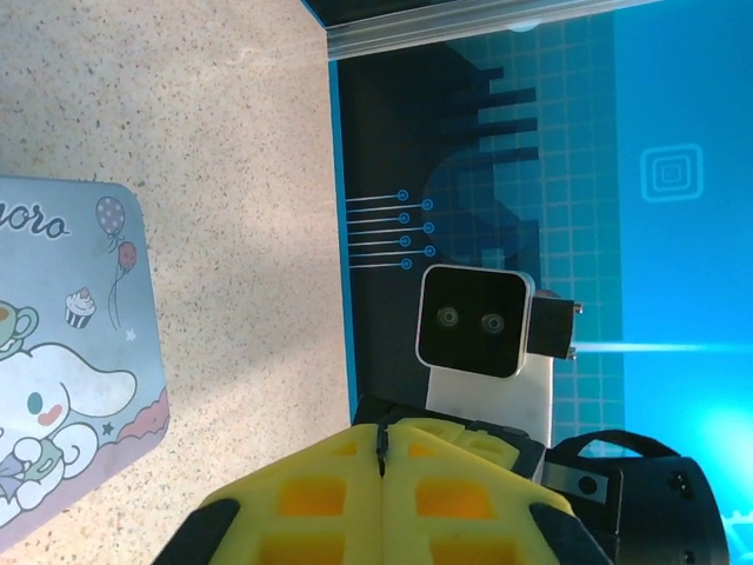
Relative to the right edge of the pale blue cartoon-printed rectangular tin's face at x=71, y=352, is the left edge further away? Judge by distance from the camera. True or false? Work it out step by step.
Normal (right, down, forward): x=0.96, y=-0.03, z=-0.27
Result: False.
